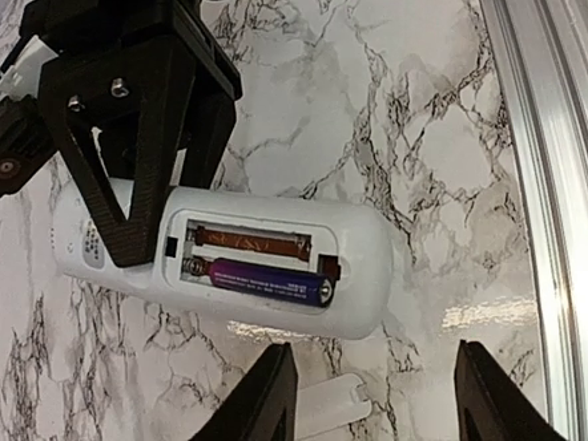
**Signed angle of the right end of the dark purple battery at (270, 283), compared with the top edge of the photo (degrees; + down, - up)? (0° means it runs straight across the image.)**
10

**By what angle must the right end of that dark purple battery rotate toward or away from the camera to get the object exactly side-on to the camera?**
Turn it 24° away from the camera.

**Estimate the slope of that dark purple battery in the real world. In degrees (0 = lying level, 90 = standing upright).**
3°.

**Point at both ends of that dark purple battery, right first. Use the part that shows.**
(333, 293) and (208, 270)

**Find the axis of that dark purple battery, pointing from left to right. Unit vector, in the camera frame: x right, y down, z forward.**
[0.92, 0.11, -0.38]

